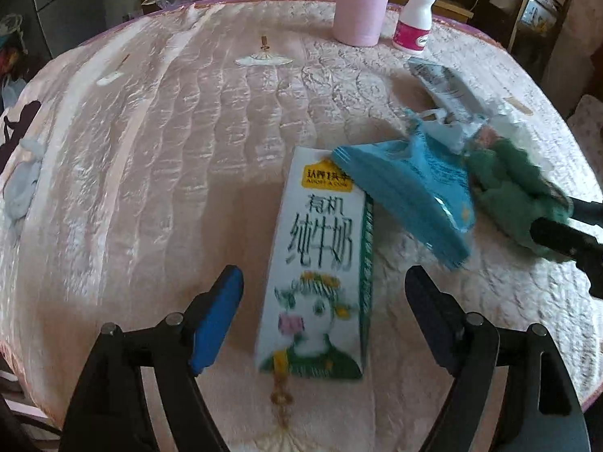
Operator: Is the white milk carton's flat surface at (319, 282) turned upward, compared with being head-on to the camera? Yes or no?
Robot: Yes.
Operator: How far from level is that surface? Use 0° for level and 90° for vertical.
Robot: 4 degrees.
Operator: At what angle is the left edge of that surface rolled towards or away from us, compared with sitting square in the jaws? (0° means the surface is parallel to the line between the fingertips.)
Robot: 0 degrees.
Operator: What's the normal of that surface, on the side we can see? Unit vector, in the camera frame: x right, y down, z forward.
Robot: (-0.05, -0.37, -0.93)
